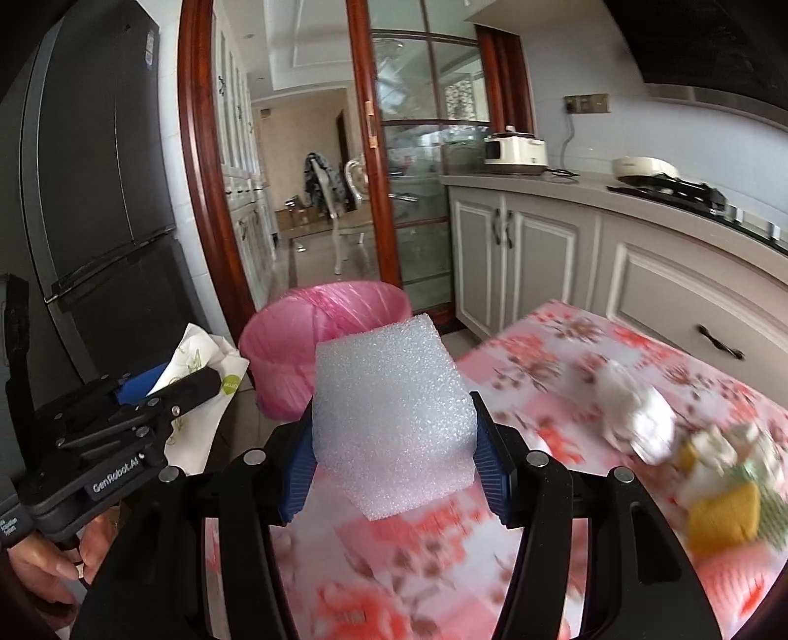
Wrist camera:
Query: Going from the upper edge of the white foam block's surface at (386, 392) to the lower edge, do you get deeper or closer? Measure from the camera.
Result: Closer
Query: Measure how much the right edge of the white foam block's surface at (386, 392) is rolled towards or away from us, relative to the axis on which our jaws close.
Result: 3° towards
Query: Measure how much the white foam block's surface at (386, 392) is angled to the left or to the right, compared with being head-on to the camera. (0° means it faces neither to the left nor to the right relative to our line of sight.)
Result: 6° left
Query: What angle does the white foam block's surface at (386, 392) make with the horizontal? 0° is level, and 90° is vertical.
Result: 13°
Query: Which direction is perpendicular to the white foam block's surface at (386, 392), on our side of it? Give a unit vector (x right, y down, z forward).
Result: (-0.06, -0.76, -0.64)
